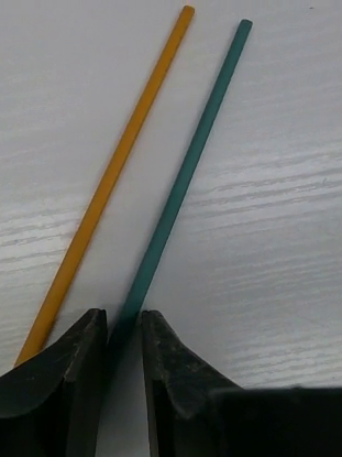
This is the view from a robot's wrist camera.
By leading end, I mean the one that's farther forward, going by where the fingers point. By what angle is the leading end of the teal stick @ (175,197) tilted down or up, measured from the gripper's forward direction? 41° up.
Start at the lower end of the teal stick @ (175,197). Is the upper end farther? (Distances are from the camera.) Yep.
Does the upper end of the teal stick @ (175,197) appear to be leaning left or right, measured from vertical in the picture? Right.
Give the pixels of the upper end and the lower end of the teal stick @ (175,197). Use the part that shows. (247,19) and (113,352)
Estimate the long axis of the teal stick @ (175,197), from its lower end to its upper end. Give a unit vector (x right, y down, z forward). [0.37, -0.92, 0.09]
